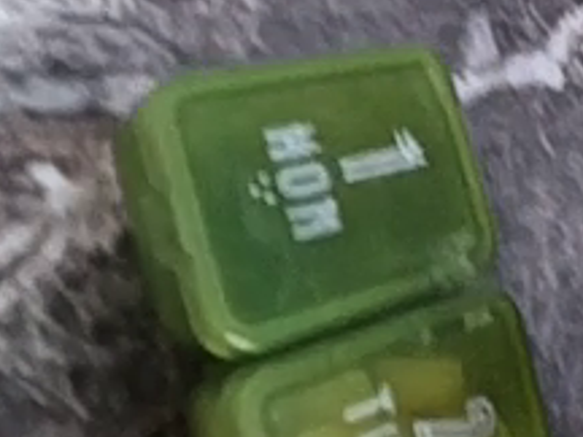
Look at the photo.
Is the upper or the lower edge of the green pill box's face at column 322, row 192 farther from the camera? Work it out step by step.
Normal (right, down, forward): x=0.50, y=-0.23, z=-0.83
Result: upper

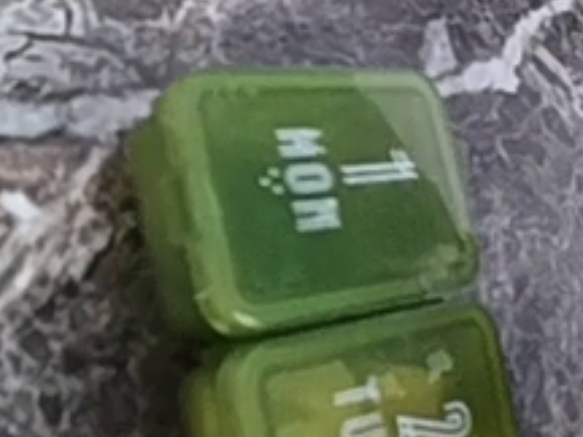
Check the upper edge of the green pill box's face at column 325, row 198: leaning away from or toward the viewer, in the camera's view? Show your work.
Normal (right, down, forward): x=0.59, y=-0.27, z=-0.76
Result: away

